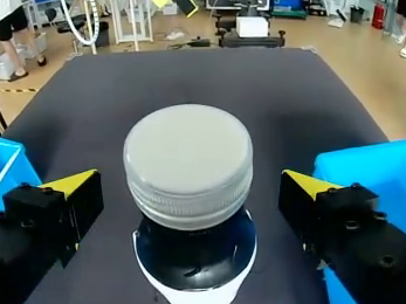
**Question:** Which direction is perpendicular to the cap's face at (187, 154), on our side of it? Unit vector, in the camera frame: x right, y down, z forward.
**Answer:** (-0.01, -0.52, -0.86)

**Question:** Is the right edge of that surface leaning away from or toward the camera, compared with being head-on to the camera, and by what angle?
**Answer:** 4° toward the camera

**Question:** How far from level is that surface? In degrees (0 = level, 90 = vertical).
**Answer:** 12°

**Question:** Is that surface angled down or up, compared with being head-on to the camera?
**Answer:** up

